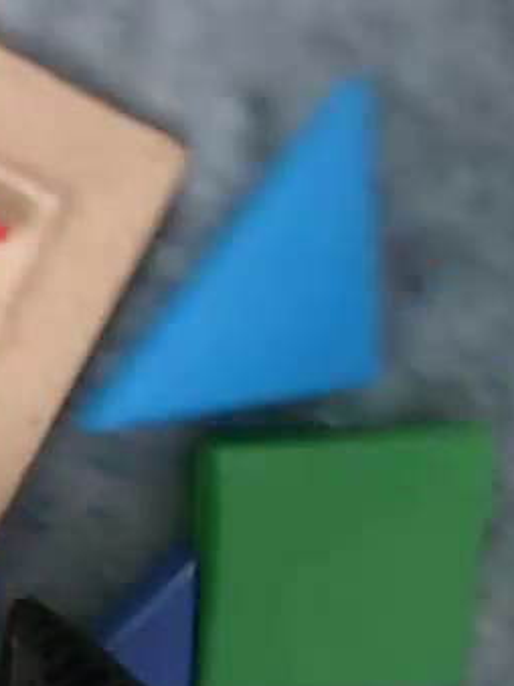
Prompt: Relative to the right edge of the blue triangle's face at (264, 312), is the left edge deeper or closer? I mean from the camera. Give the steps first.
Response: Normal (right, down, forward): (0.30, 0.19, -0.94)
Result: closer

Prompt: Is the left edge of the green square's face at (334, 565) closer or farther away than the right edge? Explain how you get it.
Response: Normal (right, down, forward): (0.36, 0.16, -0.92)
Result: closer

